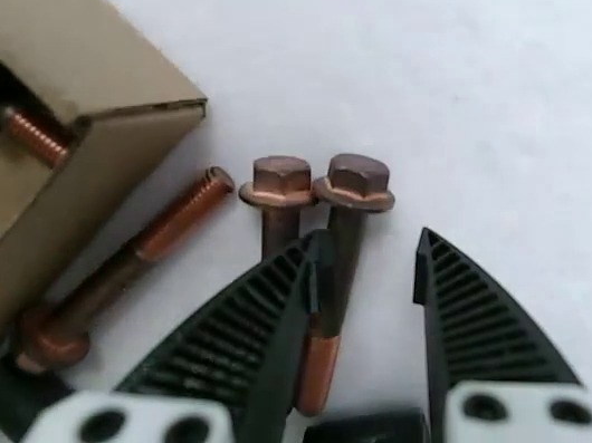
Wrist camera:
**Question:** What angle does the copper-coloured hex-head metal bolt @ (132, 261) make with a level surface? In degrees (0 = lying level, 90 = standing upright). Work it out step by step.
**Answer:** Ends: right (225, 173); left (20, 368)
Axis, left to right (right, down, forward): x=0.71, y=-0.66, z=-0.23
Up: x=-0.22, y=0.24, z=-0.95
Result: 5°

